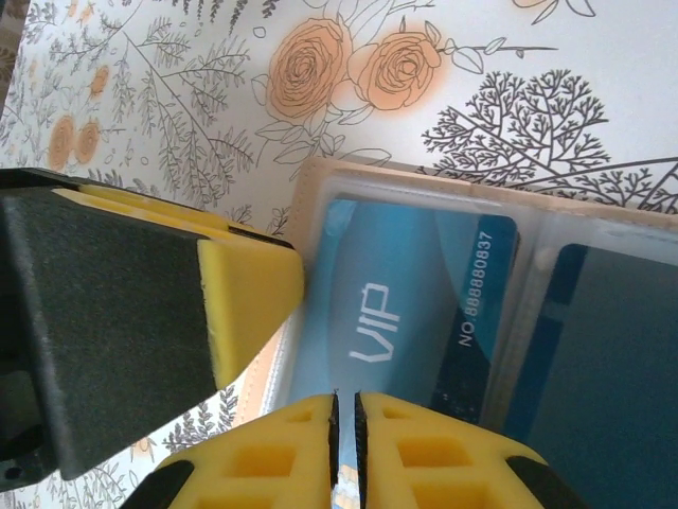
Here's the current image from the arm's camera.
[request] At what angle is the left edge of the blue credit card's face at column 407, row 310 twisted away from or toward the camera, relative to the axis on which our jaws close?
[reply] 33° away
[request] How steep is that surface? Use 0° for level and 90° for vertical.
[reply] 2°
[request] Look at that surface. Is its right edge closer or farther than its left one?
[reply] closer
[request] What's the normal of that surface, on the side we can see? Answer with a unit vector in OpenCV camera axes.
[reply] x=-0.55, y=-0.12, z=-0.83
